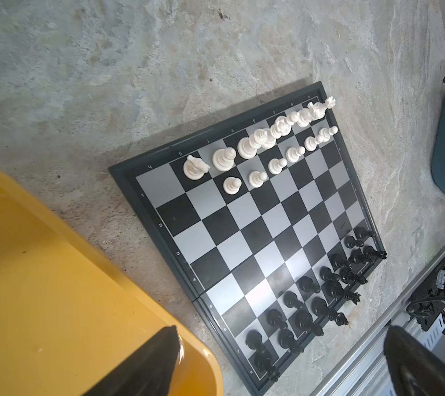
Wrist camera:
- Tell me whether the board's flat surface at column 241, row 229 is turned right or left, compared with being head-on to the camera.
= Right
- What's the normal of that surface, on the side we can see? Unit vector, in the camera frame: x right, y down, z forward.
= x=0.25, y=-0.08, z=-0.97
